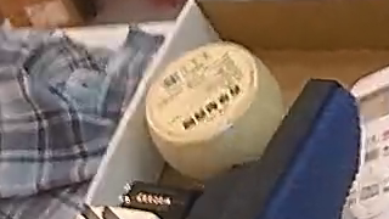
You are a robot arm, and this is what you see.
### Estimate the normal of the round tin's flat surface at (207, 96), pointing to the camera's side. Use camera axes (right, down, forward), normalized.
(-0.43, -0.60, -0.67)

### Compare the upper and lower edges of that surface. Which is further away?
The upper edge

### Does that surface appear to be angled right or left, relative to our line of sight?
Left

